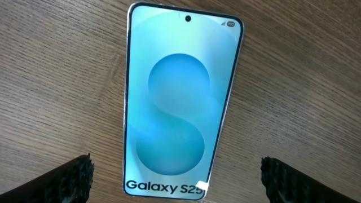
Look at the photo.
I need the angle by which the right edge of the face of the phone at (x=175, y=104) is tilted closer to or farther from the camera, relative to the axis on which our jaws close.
3° farther.
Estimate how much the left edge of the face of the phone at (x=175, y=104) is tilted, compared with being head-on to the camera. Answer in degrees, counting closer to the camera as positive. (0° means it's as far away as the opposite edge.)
1
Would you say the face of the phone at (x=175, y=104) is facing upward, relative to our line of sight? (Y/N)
N
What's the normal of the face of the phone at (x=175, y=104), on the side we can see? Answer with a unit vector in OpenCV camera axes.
(0.04, 0.32, -0.95)
